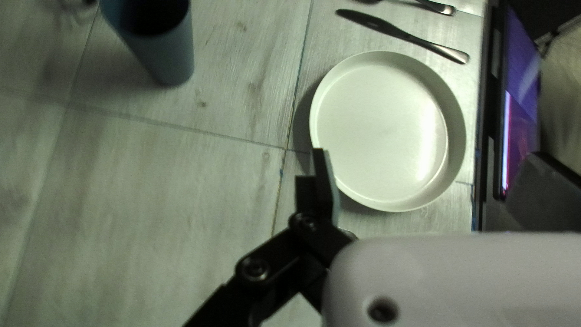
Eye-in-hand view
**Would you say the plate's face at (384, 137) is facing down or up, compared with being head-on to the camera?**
Up

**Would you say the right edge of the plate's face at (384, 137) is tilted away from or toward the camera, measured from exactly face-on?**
Away from the camera

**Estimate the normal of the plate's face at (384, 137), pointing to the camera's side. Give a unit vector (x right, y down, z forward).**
(0.16, -0.17, -0.97)

